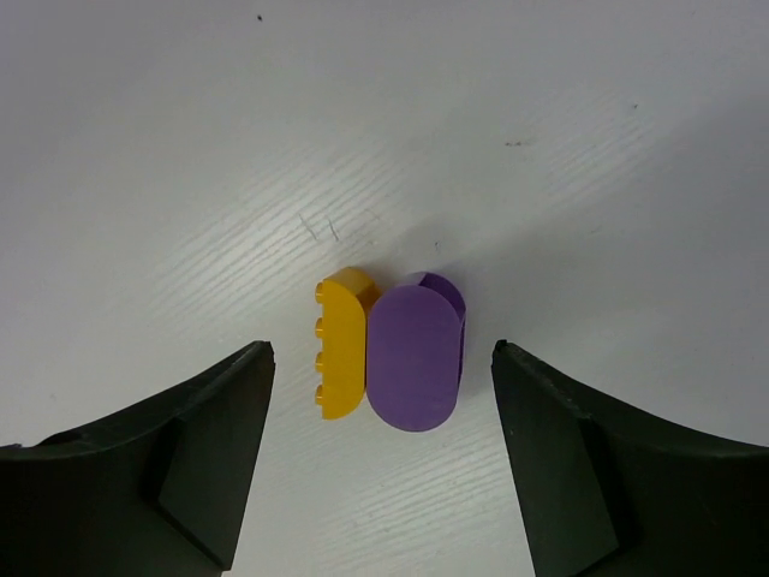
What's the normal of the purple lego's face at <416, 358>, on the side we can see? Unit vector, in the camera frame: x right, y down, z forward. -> x=-0.22, y=0.21, z=-0.95
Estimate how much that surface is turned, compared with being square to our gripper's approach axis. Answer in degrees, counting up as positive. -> 37
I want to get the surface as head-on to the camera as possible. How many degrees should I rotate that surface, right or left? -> Turn it right by 9°.
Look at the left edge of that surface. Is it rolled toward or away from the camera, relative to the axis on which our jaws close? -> Away from the camera.
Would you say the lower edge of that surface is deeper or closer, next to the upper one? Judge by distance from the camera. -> Deeper.
